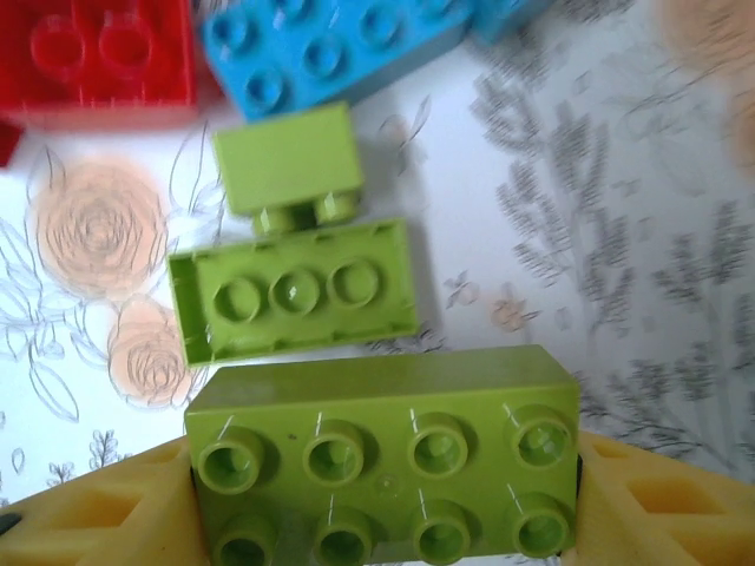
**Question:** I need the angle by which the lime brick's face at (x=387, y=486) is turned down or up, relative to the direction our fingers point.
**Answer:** 14 deg up.

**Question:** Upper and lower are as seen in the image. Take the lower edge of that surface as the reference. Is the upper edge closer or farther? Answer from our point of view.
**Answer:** Closer.

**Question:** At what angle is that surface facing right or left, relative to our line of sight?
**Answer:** 2 deg right.

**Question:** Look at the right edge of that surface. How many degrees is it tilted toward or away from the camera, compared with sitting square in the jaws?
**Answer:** 1 deg away.

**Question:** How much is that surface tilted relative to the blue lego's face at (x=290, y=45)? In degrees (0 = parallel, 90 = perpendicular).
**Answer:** 7 deg.

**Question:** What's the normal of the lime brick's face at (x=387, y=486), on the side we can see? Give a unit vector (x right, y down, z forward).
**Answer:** [0.01, 0.19, -0.98]

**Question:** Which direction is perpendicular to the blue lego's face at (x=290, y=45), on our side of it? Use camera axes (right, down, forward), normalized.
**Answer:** [0.05, 0.08, -1.00]

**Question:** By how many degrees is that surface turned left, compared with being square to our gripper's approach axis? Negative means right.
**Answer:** -4

